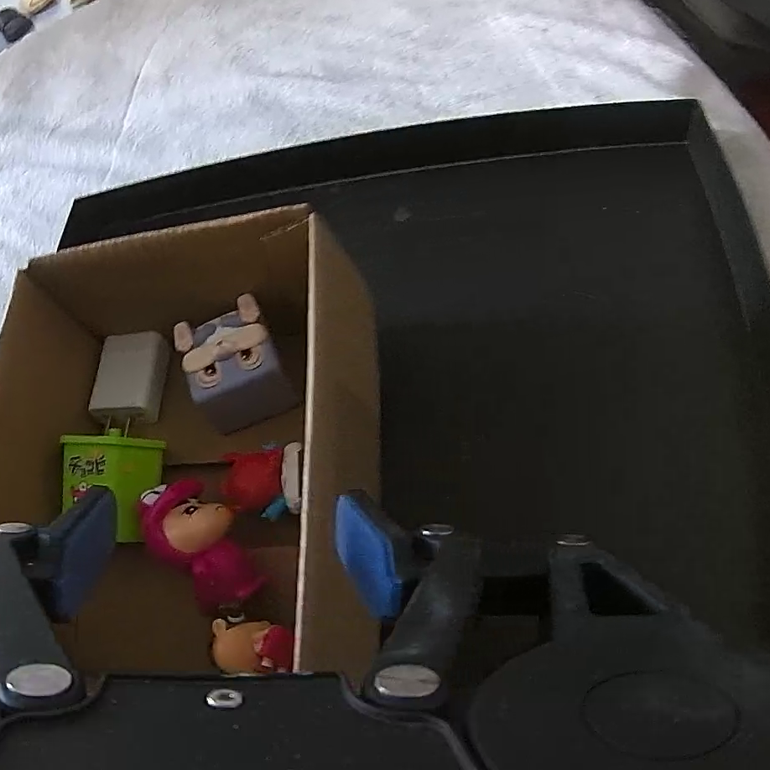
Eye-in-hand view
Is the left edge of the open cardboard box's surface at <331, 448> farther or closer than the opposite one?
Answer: closer
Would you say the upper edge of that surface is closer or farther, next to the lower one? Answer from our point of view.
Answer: farther
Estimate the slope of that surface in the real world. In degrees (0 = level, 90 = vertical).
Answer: 83°
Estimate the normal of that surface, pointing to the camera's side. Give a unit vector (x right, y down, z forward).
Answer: x=0.95, y=-0.15, z=-0.27
